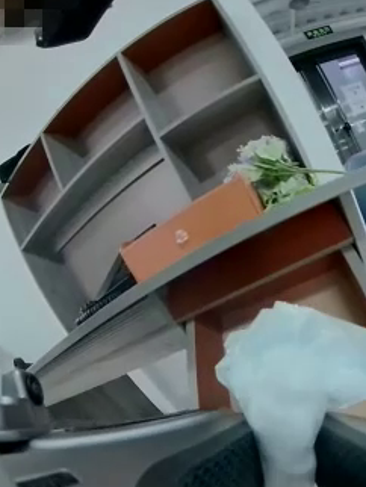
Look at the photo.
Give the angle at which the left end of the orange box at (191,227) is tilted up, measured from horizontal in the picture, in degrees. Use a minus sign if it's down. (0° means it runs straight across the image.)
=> -32
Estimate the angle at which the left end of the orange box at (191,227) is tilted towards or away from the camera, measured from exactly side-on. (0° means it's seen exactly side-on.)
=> away by 24 deg
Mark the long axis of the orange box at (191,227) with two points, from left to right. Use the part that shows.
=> (129,269) and (255,192)
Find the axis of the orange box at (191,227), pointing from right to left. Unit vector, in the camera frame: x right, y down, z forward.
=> [-0.77, 0.48, 0.42]
